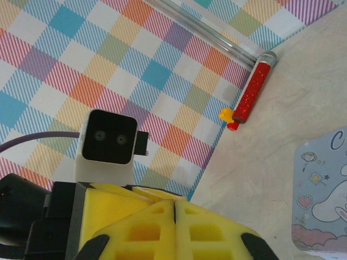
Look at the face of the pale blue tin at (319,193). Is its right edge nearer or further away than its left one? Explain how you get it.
Normal (right, down, forward): [-0.87, -0.46, -0.18]
Result: Nearer.

